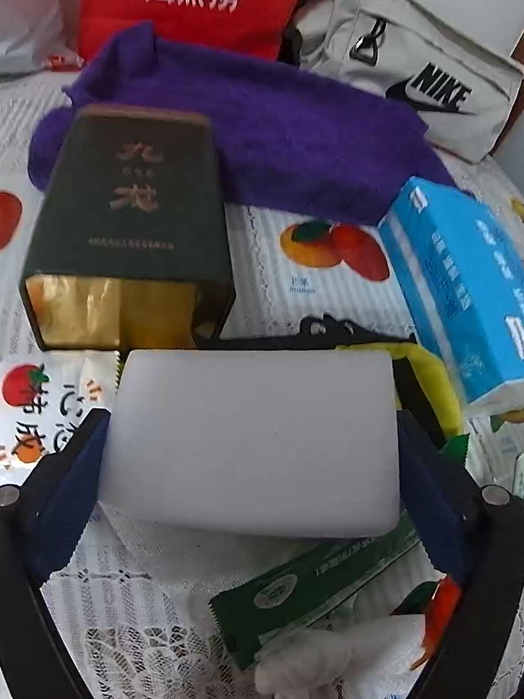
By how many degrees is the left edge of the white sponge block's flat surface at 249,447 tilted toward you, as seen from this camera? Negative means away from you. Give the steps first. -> Normal (right, down, forward): [-0.08, -0.45, -0.89]
Result: -6
